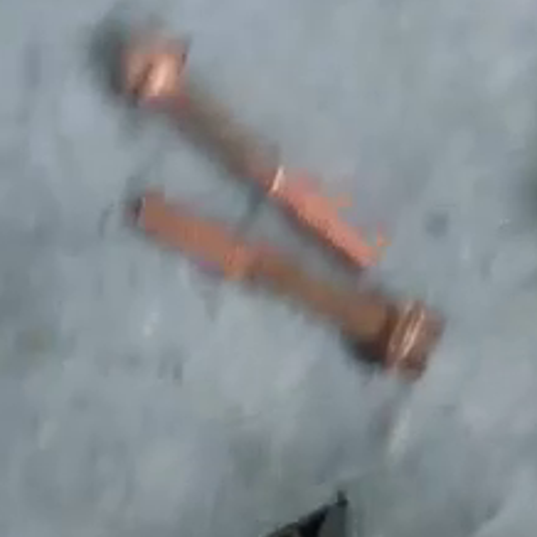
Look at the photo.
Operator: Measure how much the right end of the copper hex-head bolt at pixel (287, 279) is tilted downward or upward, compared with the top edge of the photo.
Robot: downward by 26°
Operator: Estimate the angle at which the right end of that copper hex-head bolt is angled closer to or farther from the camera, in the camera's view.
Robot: closer to the camera by 3°
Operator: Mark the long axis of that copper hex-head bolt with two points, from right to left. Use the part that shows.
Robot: (434, 350) and (133, 205)
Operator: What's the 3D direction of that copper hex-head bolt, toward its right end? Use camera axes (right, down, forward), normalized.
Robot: (0.90, 0.43, -0.07)
